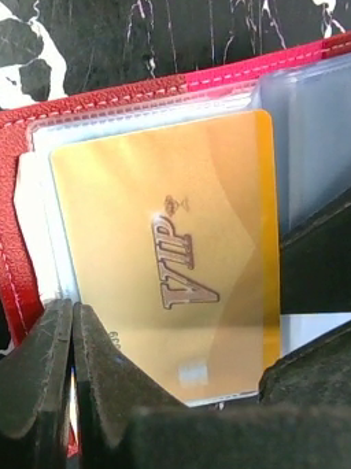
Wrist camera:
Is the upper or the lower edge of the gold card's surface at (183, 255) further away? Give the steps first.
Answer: Normal (right, down, forward): [0.26, 0.34, -0.91]
Result: the lower edge
